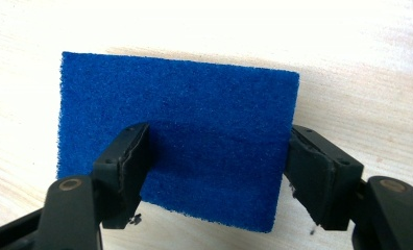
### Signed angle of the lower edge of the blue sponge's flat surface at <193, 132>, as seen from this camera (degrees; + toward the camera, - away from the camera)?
-8

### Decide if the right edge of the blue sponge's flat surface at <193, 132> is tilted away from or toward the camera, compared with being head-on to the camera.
toward

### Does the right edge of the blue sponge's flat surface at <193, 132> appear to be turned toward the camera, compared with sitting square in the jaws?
yes

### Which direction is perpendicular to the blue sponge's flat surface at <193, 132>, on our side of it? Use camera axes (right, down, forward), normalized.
(-0.18, 0.10, -0.98)

